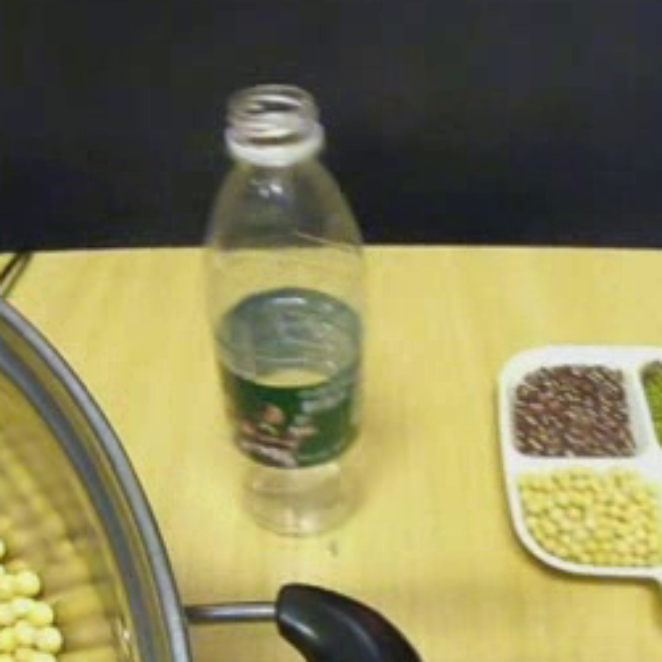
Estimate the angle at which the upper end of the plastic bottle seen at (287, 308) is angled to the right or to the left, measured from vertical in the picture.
left by 4 degrees

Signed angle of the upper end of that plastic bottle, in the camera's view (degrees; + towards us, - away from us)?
31

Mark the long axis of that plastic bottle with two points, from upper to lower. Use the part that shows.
(269, 85) and (303, 532)

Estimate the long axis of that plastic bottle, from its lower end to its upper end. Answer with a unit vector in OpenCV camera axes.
x=-0.03, y=-0.87, z=-0.49

